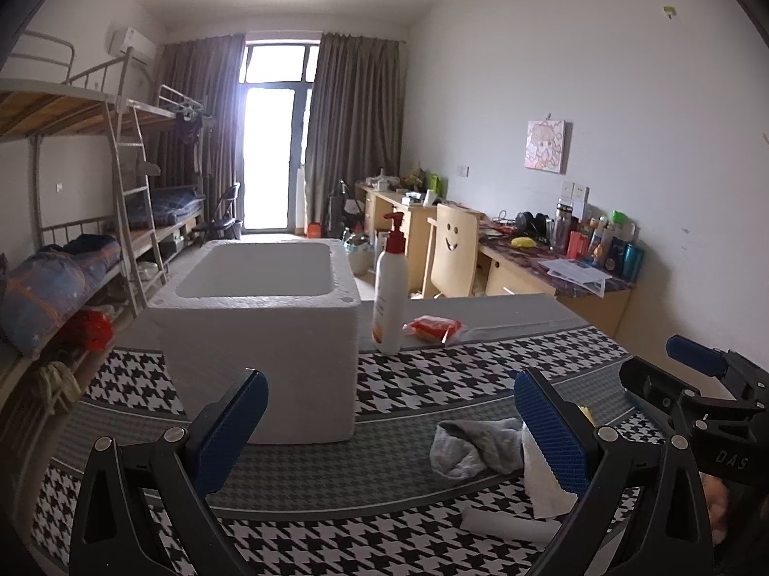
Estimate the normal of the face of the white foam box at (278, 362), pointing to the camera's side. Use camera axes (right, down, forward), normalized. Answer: x=0.22, y=0.42, z=-0.88
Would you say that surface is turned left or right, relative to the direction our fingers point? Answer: right
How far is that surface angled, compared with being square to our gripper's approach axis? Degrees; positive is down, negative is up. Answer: 10
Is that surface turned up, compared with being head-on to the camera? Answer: no
